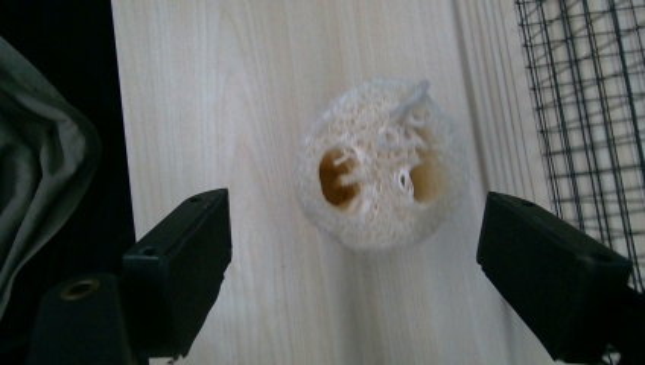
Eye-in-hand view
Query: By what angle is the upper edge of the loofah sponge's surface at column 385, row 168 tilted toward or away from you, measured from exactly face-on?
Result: 4 deg toward me
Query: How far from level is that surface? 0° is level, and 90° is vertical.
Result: 9 deg
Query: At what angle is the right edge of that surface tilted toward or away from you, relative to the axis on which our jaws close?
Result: 2 deg toward me
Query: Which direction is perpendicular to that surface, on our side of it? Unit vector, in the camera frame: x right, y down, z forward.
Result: x=-0.03, y=0.11, z=-0.99
